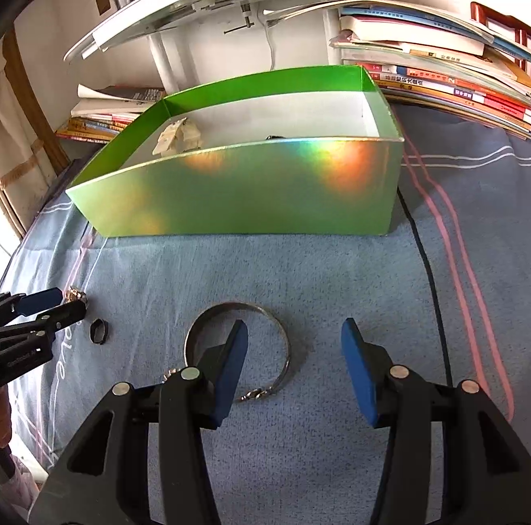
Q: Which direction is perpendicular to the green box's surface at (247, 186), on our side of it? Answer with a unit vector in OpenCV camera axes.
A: [-0.19, 0.84, -0.52]
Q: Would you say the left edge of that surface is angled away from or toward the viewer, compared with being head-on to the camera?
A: away
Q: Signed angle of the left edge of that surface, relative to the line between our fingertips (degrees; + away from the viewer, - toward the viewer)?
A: 7
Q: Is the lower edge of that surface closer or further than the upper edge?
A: further
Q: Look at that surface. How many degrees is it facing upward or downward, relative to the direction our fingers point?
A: down by 43 degrees
